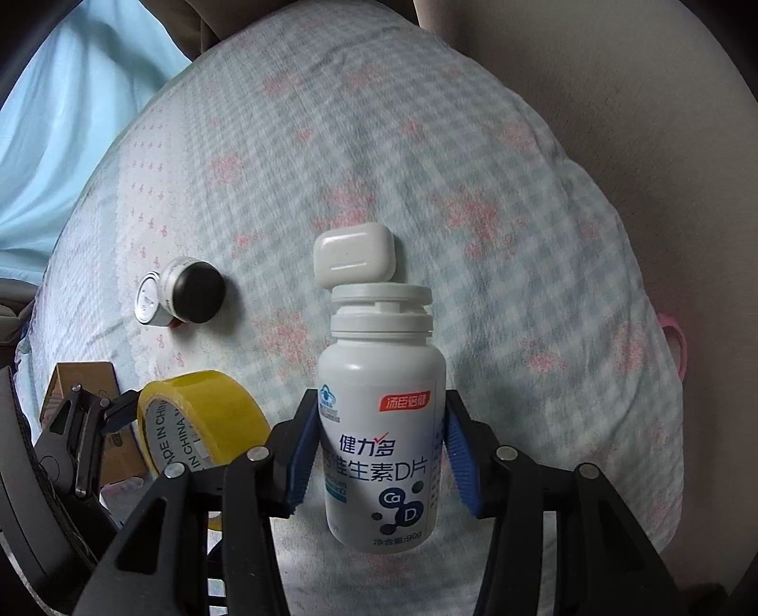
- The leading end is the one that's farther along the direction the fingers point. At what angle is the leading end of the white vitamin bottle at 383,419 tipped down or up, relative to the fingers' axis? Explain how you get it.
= Ends: upper 379,282; lower 386,553
Axis, lower to upper (right, down, forward): [-0.03, -0.99, 0.14]
Fingers: [0.00, -0.21, 0.98]
Result: 70 degrees up
